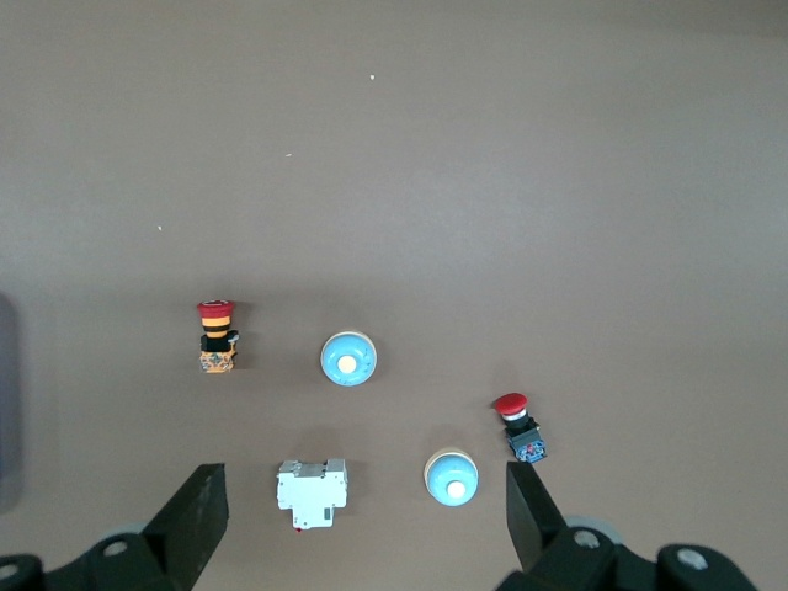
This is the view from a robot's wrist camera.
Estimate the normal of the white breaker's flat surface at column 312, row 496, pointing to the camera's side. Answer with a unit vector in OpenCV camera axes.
(0.05, 0.09, -0.99)

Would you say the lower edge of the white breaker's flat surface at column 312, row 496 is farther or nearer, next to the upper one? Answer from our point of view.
Farther

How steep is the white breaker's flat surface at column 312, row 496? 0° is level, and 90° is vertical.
0°

